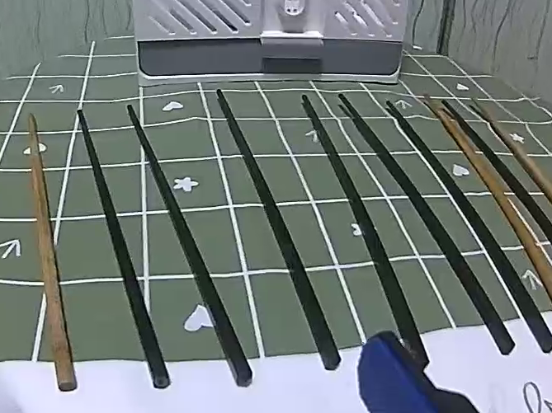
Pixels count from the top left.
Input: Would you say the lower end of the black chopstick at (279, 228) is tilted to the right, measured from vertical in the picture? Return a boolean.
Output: True
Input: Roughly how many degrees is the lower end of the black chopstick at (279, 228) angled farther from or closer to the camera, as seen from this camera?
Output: 48° closer to the camera
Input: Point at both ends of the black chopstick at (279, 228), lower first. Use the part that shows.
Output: (334, 368) and (217, 90)
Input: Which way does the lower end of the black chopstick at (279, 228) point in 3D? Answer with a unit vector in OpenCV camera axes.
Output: [0.29, 0.64, -0.71]
